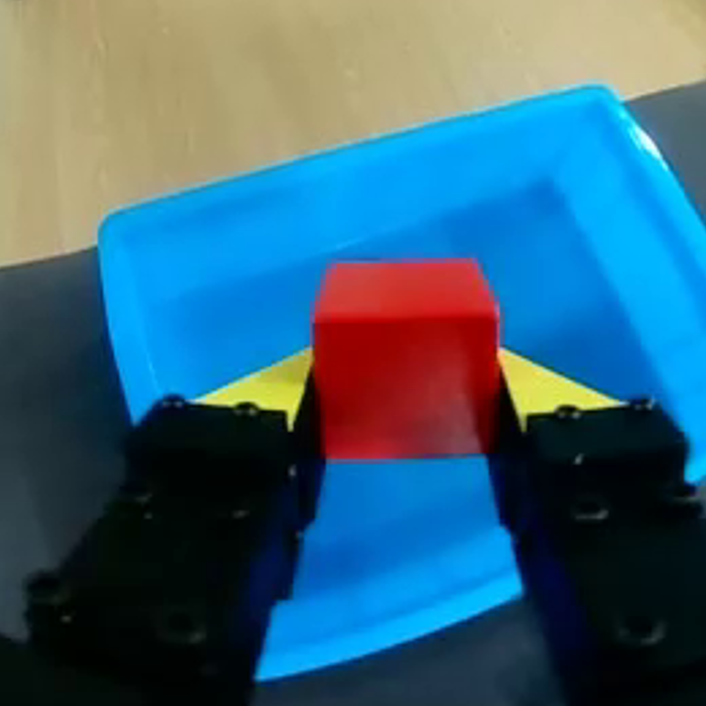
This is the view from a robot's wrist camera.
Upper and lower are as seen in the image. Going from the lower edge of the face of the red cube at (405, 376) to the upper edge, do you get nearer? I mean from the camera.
Yes.

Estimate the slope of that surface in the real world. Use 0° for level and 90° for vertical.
42°.

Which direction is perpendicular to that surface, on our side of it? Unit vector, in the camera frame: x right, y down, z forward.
[-0.07, 0.48, -0.87]

